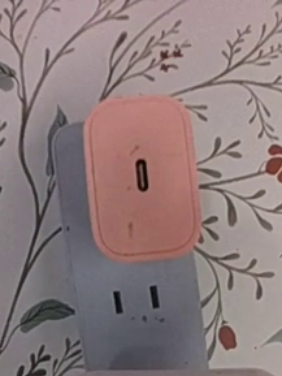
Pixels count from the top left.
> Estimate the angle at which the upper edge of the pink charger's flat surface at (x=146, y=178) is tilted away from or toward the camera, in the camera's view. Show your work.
Normal (right, down, forward): x=0.02, y=-0.13, z=-0.99
Result: Away by 9°
